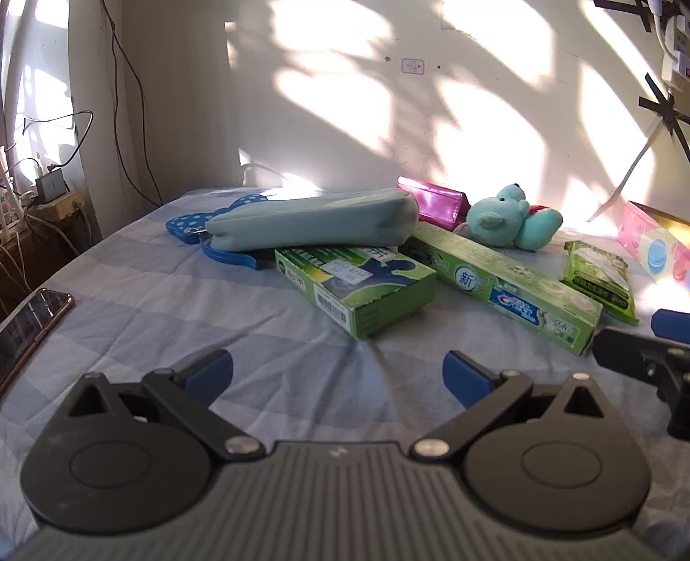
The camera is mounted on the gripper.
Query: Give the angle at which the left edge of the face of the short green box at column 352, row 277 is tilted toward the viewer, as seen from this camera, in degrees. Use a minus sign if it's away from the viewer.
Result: -7
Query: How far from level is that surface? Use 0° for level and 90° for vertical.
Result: 4 degrees
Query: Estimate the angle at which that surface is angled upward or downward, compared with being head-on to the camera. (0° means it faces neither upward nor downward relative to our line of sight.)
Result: up by 58 degrees
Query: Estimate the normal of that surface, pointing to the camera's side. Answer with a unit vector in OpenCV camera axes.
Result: (-0.08, -0.84, -0.53)
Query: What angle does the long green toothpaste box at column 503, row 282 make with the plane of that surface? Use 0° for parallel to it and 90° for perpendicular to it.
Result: 5 degrees
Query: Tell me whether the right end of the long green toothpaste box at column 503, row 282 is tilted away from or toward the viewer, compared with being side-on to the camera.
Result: toward
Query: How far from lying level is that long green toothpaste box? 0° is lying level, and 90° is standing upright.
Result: 2 degrees
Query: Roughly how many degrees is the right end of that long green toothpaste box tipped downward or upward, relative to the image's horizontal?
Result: down by 28 degrees
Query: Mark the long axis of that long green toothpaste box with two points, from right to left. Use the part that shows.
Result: column 594, row 334 and column 407, row 234
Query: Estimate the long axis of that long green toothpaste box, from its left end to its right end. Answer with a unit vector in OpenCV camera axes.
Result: (0.65, 0.44, -0.62)
